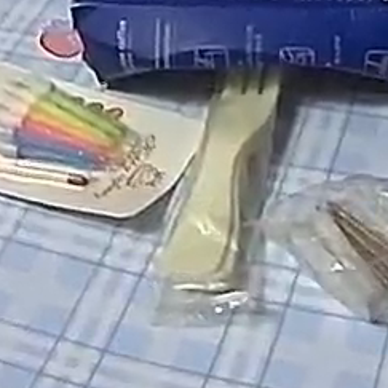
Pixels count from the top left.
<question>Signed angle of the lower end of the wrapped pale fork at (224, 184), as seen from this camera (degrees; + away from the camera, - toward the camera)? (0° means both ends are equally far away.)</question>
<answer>-40</answer>
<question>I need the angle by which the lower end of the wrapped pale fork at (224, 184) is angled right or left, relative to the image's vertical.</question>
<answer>13° left</answer>
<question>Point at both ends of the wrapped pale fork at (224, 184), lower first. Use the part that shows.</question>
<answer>(197, 303) and (250, 64)</answer>
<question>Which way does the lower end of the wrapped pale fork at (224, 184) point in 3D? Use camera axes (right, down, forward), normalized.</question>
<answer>x=-0.19, y=0.76, z=-0.63</answer>
